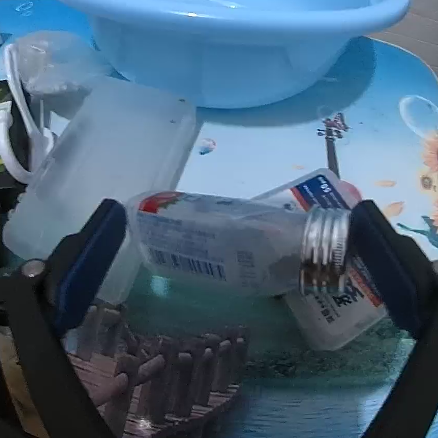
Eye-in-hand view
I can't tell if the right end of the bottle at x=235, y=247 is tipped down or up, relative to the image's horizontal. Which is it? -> Down
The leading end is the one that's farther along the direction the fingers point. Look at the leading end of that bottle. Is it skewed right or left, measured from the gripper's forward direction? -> Left
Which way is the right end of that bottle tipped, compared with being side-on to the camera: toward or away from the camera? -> Toward the camera
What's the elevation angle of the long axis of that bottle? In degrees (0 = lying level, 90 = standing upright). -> 18°
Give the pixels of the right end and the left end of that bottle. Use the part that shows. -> x=348, y=258 and x=123, y=223
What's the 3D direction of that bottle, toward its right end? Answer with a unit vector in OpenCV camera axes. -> [0.93, 0.13, -0.33]
